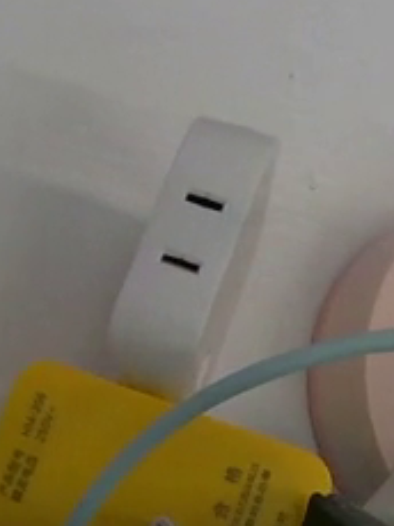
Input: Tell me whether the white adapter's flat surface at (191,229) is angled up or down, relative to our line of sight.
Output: up
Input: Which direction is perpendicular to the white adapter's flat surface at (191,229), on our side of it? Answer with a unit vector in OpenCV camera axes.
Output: x=-0.01, y=-0.37, z=-0.93
